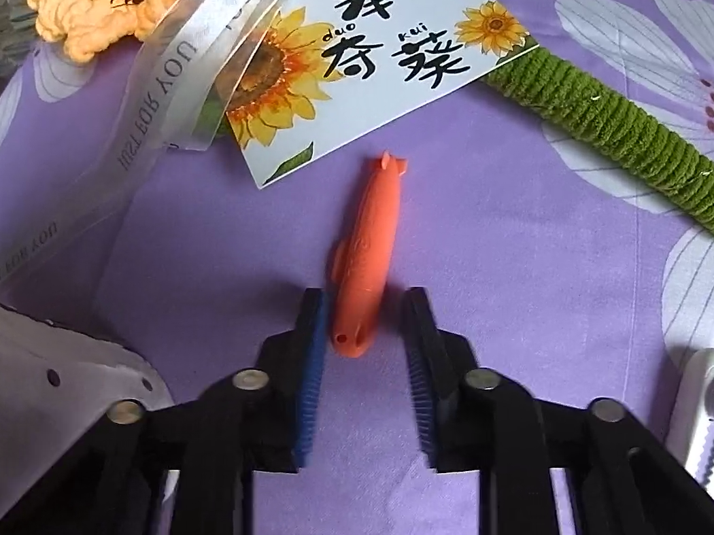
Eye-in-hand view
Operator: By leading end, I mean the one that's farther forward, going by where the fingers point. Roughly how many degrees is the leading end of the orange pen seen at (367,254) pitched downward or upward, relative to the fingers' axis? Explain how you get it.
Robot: Ends: upper (391,153); lower (342,355)
Axis, lower to upper (right, down, forward): (0.23, -0.94, 0.24)
Fingers: (0.01, -0.43, 0.90)
Result: Upward by 50°.
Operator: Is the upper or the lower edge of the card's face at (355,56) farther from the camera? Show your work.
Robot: Normal (right, down, forward): (-0.12, -0.15, -0.98)
Result: The upper edge.
